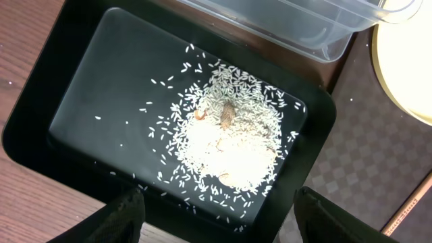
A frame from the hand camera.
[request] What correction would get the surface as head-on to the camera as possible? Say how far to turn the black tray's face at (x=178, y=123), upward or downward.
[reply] Turn it 3 degrees up.
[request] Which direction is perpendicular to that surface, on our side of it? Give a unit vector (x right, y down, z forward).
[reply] (0.02, 0.04, -1.00)
